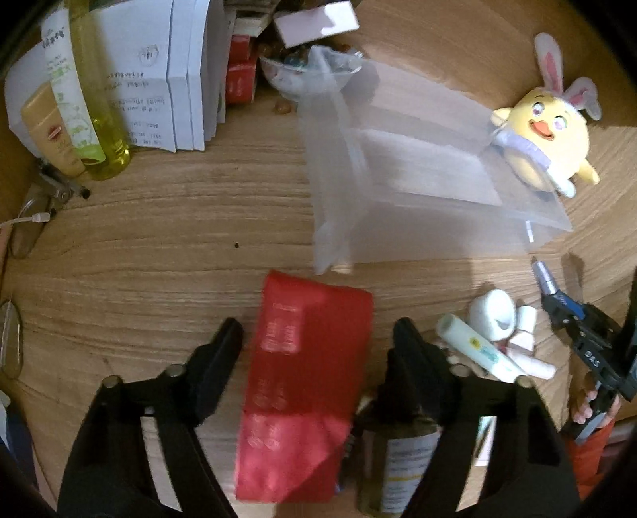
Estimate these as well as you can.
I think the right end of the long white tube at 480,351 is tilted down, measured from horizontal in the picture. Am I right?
yes

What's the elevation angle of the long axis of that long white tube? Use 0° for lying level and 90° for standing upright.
1 degree

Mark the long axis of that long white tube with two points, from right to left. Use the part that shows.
520,381 and 438,320

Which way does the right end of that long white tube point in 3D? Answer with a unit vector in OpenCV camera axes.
x=0.83, y=0.56, z=-0.03

